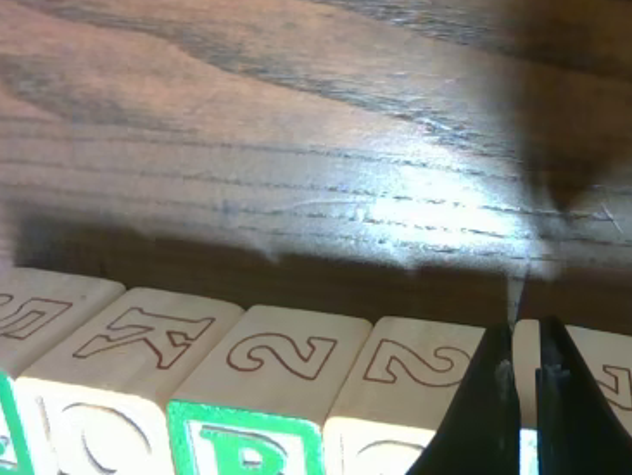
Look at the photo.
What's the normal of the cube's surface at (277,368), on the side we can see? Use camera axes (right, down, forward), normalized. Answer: x=-0.07, y=-0.85, z=-0.52
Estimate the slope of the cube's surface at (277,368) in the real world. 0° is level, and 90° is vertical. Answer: 87 deg.
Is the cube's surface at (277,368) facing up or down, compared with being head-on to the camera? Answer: Up.
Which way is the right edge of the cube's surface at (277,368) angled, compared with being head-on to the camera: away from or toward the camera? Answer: Toward the camera.
